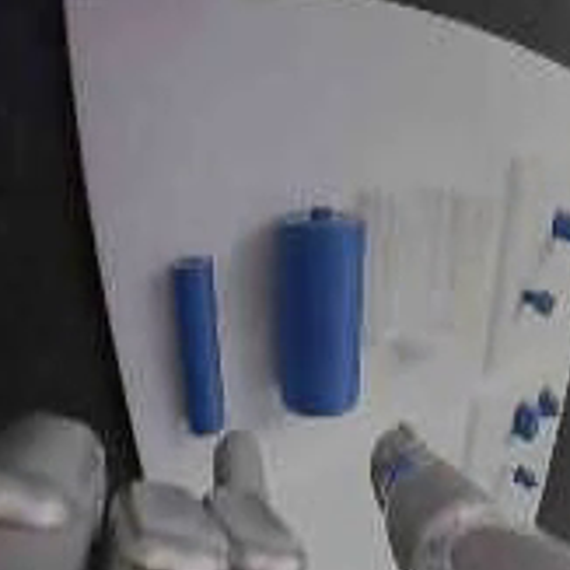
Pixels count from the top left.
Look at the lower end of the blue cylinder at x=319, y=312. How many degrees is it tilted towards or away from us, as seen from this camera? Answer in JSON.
{"direction": "away", "degrees": 12}
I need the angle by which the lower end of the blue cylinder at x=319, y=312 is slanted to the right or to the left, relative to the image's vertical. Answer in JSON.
{"direction": "left", "degrees": 1}
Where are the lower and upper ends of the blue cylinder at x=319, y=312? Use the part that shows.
x=317, y=414 and x=321, y=208
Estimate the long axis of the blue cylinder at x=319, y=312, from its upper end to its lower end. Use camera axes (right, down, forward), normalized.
x=0.00, y=0.99, z=0.16
